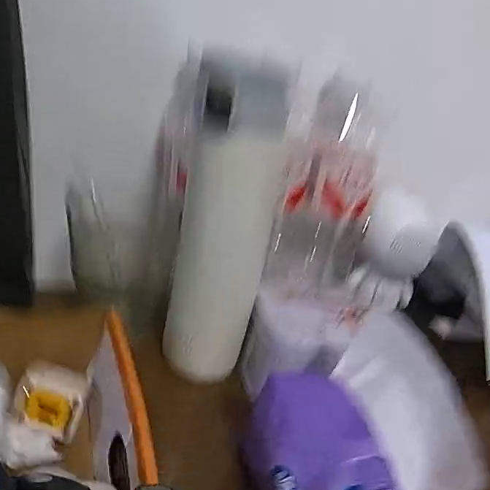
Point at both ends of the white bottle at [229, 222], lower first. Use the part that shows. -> [190, 379] and [250, 63]
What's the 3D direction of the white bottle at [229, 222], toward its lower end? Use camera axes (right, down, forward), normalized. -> (-0.22, 0.85, 0.48)
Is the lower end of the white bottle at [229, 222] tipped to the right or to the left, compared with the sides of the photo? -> Left.
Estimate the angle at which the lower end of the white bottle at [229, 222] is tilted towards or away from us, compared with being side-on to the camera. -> Away by 30 degrees.
